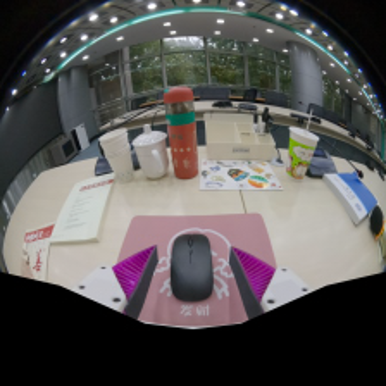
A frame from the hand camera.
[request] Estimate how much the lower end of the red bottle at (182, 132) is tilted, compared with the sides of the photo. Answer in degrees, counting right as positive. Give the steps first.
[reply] Ends: lower (187, 178); upper (178, 86)
Result: 6
